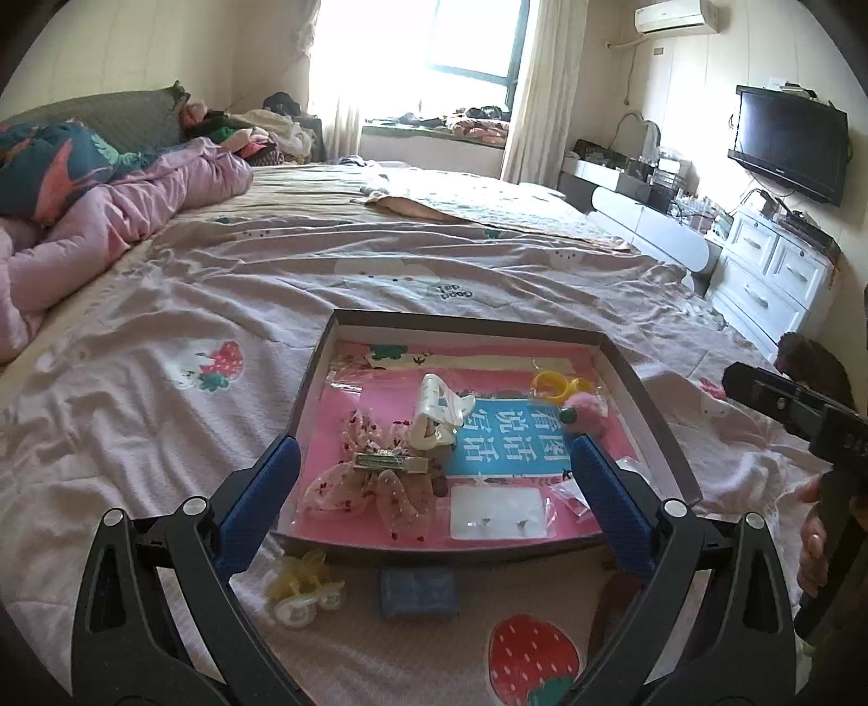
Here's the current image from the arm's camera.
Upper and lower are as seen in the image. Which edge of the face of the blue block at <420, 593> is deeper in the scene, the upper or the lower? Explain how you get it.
Normal (right, down, forward): (0.14, -0.77, -0.62)
Result: upper
